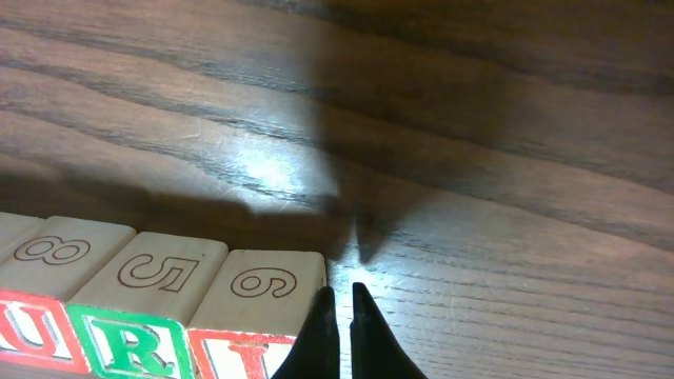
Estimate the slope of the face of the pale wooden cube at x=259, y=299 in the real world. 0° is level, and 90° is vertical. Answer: 87 deg
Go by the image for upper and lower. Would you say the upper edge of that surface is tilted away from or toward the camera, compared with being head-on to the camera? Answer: away
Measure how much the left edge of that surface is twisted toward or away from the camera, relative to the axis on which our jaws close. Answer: 1 deg toward
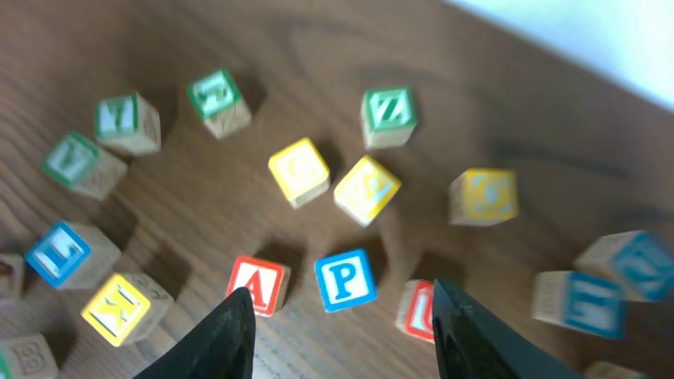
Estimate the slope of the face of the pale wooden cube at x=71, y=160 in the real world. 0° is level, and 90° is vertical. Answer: 1 deg
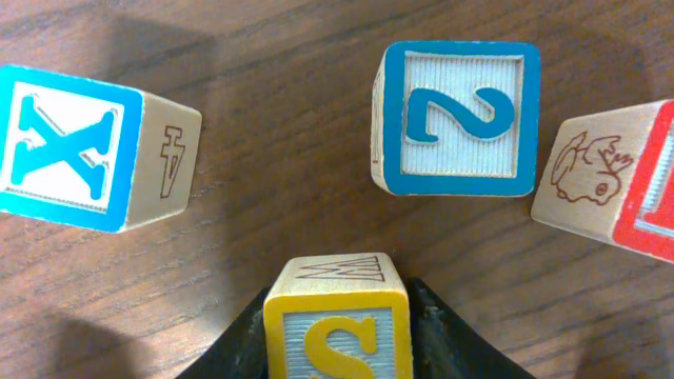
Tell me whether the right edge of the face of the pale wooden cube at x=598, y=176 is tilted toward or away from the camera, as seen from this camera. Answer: toward
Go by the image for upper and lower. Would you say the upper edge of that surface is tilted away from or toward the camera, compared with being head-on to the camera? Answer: away
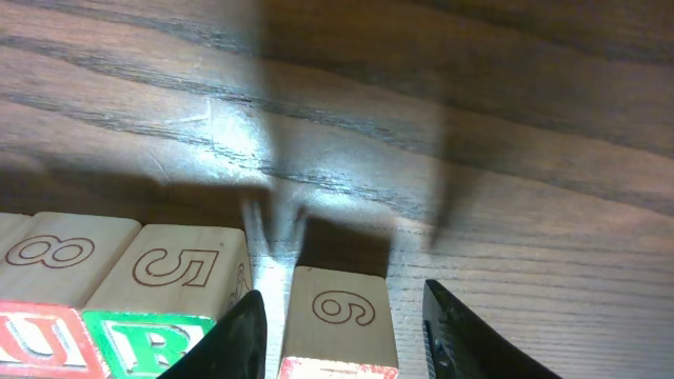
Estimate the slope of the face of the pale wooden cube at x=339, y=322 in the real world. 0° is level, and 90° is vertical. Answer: 88 deg
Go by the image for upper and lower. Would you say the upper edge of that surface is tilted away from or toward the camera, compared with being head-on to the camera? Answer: away
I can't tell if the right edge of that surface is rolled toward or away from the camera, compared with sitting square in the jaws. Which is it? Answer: away
